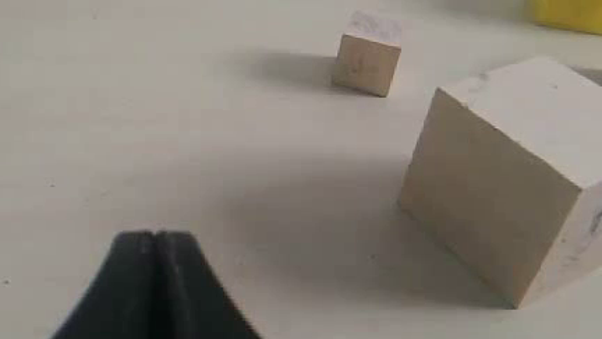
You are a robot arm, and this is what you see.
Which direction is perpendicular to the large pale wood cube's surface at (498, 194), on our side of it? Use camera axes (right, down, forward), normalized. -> [-0.78, 0.28, -0.55]
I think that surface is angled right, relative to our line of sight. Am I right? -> Nope
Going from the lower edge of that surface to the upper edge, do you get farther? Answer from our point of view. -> Nope
